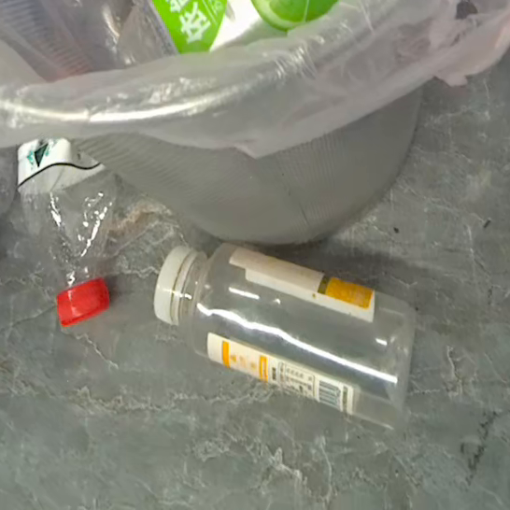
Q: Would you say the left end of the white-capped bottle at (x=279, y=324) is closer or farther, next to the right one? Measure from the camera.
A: Farther
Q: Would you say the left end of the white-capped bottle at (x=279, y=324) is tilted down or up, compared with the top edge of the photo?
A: Up
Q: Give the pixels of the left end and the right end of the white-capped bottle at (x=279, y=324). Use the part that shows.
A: (x=158, y=275) and (x=409, y=377)
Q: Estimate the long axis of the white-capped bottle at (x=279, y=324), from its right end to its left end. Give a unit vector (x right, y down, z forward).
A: [-0.92, -0.28, 0.29]
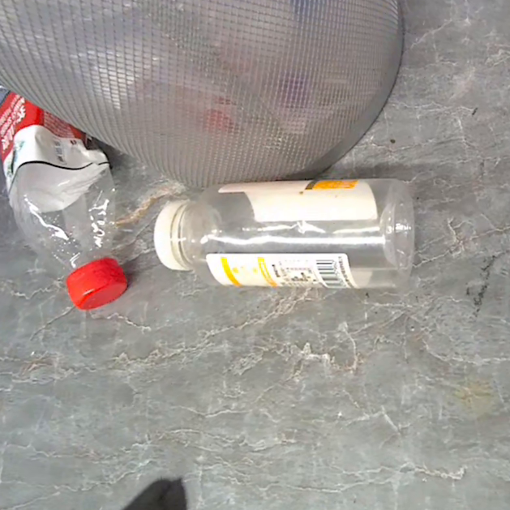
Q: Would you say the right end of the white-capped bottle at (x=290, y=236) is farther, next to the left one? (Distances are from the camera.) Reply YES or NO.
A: NO
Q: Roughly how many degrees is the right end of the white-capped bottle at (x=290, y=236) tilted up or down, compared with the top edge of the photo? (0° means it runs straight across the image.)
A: Up by 2°
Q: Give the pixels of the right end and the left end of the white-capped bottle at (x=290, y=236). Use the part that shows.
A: (x=413, y=231) and (x=154, y=241)
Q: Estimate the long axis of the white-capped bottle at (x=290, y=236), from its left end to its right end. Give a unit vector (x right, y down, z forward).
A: [0.87, -0.01, -0.49]
